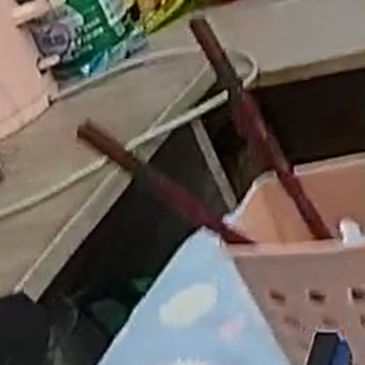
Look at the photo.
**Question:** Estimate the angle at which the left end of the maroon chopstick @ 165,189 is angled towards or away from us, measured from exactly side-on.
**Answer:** Towards by 21°

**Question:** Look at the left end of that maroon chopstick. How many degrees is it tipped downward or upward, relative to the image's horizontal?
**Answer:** Up by 36°

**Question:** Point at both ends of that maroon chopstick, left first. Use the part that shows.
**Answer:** 80,125 and 252,250

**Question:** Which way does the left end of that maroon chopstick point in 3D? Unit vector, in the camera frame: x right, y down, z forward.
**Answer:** x=-0.76, y=-0.54, z=-0.36

